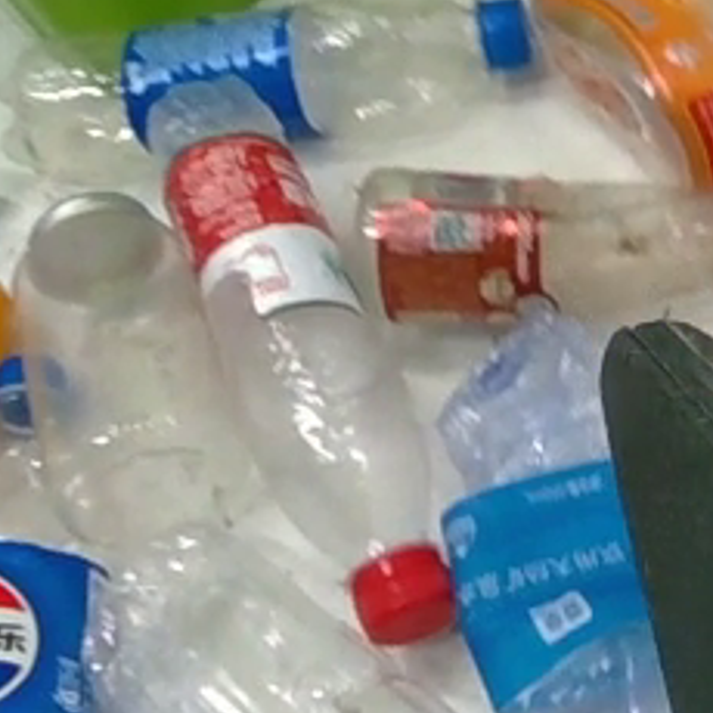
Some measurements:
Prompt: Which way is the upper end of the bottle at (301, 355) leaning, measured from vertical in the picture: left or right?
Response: left

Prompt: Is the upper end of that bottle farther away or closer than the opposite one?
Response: farther away

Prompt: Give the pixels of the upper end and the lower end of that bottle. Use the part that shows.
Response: (193, 82) and (416, 642)

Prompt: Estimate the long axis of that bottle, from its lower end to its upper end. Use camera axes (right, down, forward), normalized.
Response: (-0.36, -0.87, 0.34)

